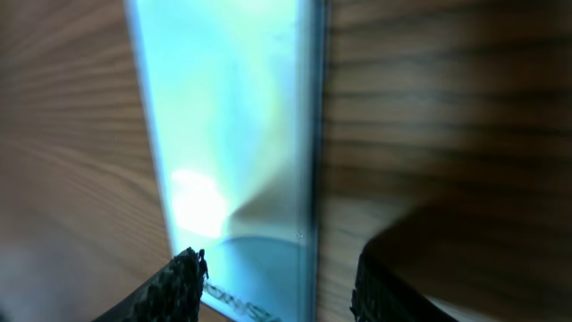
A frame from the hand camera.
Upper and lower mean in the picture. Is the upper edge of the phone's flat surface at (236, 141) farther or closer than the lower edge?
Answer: closer
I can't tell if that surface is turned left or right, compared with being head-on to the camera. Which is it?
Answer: left
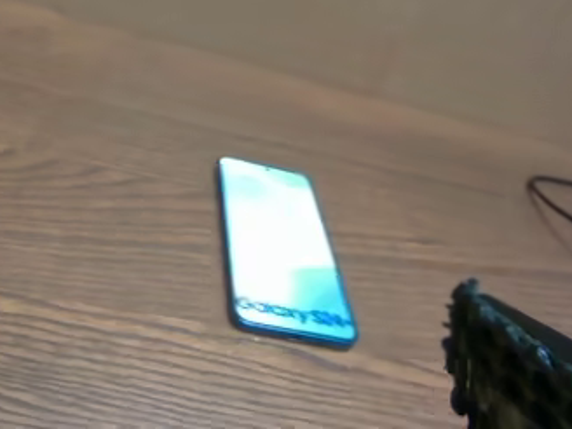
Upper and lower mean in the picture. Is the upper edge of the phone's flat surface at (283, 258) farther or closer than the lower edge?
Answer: farther
